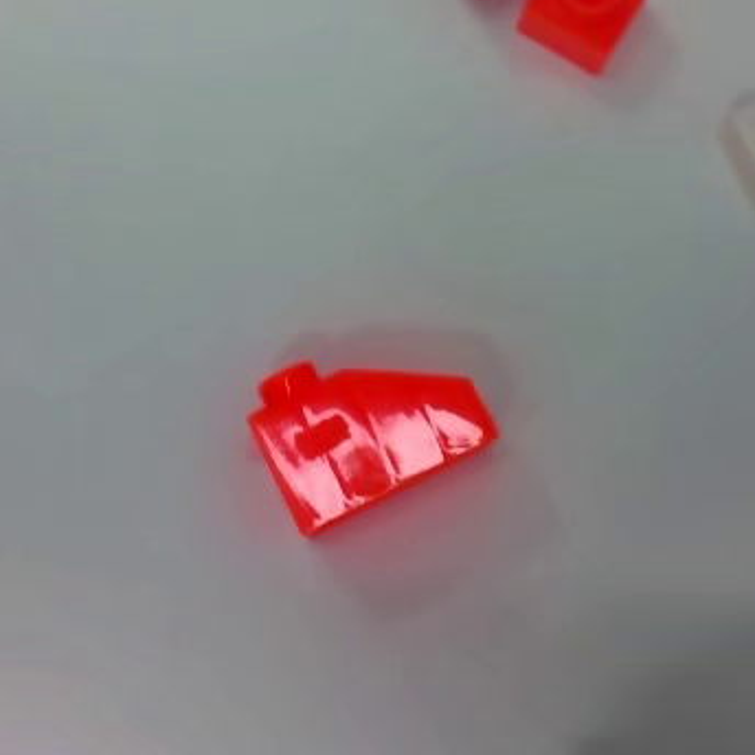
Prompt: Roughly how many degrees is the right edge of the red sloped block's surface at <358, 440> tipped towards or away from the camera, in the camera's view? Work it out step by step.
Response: Normal (right, down, forward): [0.02, -0.23, -0.97]
Result: 1 degree away.

